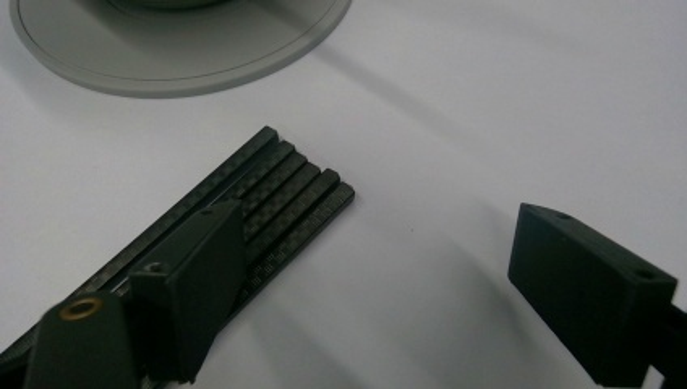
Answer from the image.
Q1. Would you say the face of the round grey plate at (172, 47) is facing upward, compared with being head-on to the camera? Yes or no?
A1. yes

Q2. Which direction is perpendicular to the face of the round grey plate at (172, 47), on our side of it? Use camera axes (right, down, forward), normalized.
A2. (0.03, -0.43, -0.90)

